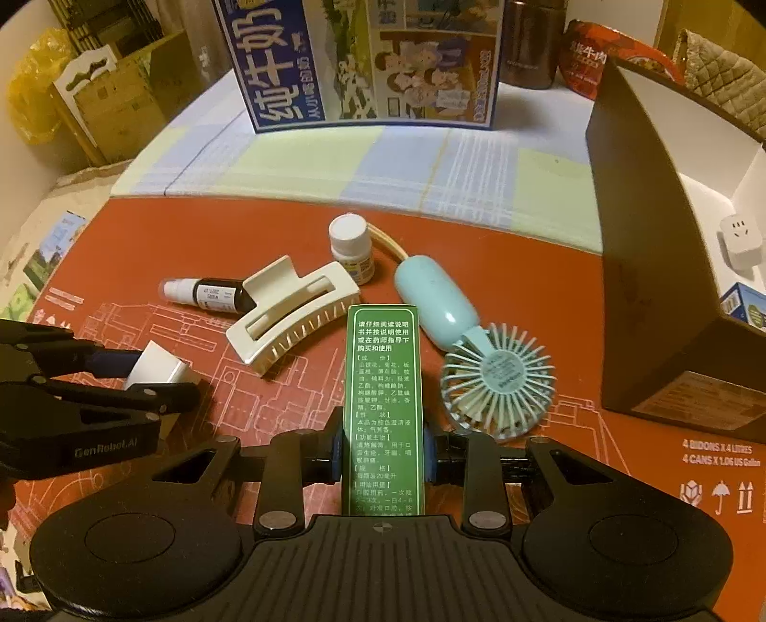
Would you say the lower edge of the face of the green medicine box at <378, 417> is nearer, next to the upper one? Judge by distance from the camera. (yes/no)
yes
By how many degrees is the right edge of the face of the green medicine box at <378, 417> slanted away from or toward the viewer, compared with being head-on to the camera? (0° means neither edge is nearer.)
3° toward the viewer
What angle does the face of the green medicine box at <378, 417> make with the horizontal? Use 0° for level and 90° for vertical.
3°
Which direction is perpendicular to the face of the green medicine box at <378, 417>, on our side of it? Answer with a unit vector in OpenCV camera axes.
x=-0.05, y=-0.47, z=-0.88
